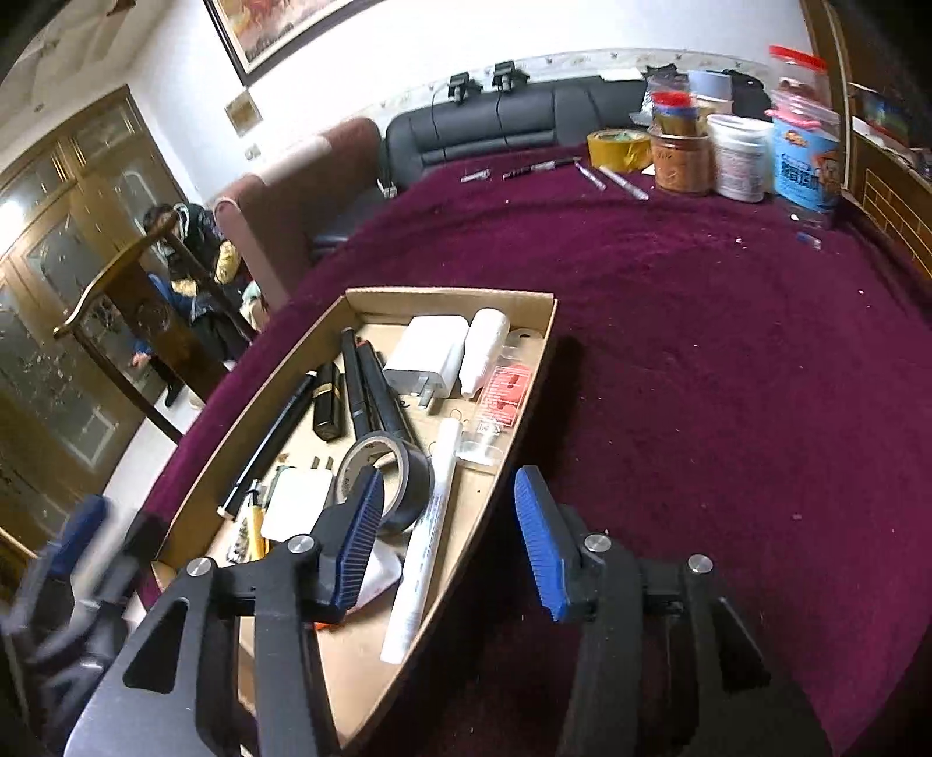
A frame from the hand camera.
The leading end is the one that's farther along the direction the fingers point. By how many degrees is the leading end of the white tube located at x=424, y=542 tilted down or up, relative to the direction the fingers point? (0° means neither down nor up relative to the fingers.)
Up by 36°
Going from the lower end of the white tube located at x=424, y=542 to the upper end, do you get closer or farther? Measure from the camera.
Farther
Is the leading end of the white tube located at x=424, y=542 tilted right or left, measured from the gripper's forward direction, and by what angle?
Right by 14°
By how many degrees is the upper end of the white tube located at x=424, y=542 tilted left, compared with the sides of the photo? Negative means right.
-14
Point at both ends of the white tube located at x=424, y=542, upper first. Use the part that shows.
x=454, y=418 and x=393, y=664
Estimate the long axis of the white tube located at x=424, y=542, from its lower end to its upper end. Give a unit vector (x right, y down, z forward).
(0.17, -0.75, 0.64)
